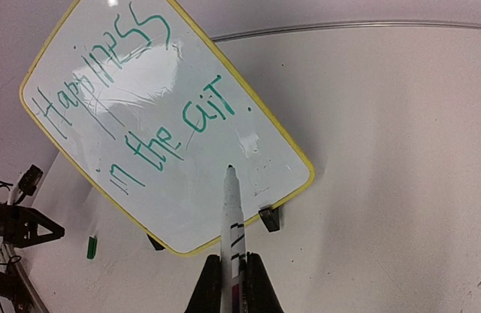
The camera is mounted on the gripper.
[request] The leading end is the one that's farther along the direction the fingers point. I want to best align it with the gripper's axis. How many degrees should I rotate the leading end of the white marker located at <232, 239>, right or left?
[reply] 0 degrees
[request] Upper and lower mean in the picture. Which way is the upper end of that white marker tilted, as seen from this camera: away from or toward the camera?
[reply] Away
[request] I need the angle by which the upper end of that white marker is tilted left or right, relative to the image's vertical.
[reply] 0 degrees
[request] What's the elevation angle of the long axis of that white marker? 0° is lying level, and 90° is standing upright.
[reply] 24 degrees
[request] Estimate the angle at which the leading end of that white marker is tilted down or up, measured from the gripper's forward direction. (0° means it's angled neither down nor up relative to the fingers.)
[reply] Down by 1 degree
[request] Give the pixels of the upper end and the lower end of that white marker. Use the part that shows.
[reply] <232, 165> and <232, 312>
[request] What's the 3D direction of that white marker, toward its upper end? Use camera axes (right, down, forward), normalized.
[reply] [-0.03, -0.51, 0.86]
